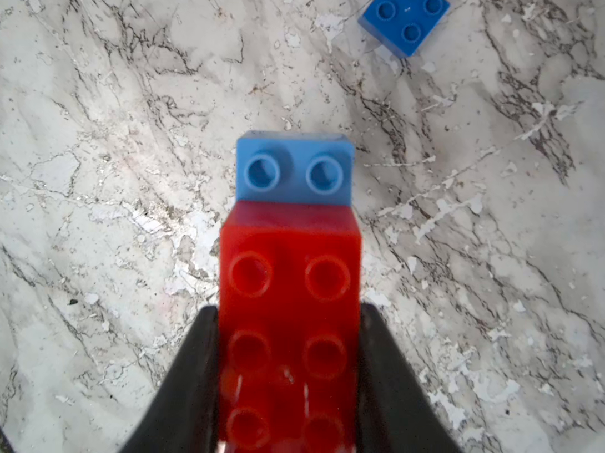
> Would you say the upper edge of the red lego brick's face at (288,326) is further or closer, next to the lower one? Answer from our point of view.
Closer
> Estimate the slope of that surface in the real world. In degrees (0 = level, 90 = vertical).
3°
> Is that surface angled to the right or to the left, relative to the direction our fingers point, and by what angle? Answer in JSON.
{"direction": "left", "degrees": 3}
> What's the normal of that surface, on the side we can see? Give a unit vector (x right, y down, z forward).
x=0.01, y=0.30, z=-0.96
